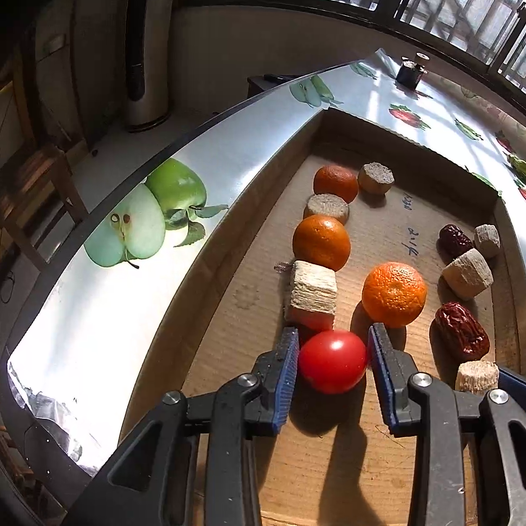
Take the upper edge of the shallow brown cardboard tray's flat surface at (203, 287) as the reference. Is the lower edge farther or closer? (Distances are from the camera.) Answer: Farther.
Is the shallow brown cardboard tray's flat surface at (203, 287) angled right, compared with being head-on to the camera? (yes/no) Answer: Yes.
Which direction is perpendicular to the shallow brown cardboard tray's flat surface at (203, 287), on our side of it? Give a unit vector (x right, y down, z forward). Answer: x=0.91, y=0.26, z=-0.32
